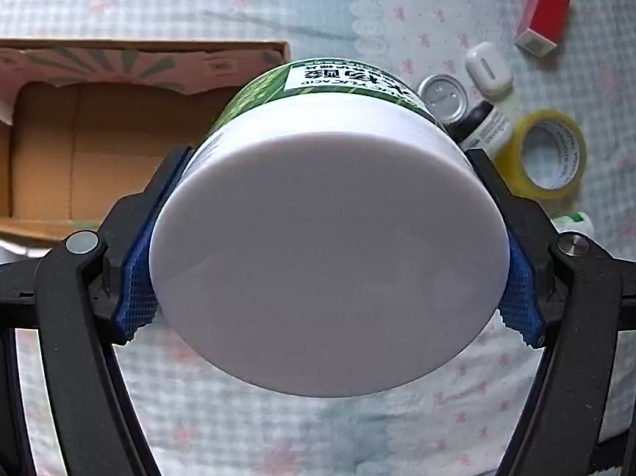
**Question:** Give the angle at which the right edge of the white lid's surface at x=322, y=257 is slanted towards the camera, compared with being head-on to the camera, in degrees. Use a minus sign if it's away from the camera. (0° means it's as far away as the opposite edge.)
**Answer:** -1

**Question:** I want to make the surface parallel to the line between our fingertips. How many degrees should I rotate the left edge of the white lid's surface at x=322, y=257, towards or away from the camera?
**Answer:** Turn it away from the camera by 1°

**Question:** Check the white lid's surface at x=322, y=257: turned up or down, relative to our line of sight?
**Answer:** Down

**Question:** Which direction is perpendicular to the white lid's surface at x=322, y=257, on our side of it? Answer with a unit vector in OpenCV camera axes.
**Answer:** x=0.00, y=0.51, z=-0.86

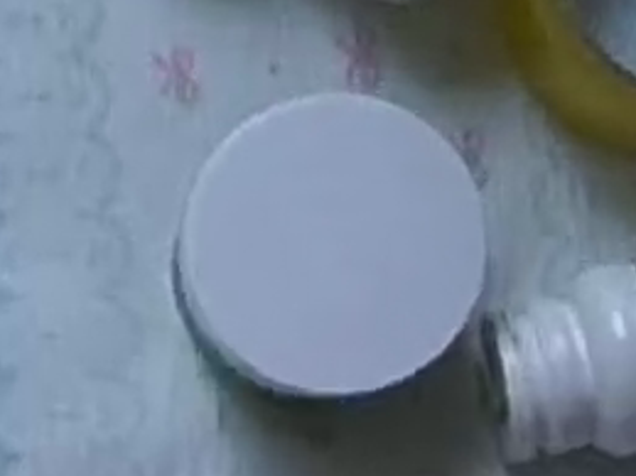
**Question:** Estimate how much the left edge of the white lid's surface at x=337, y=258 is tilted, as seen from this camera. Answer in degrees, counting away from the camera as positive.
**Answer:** -8

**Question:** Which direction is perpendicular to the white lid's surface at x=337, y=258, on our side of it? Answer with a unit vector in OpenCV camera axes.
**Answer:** x=0.12, y=-0.10, z=-0.99

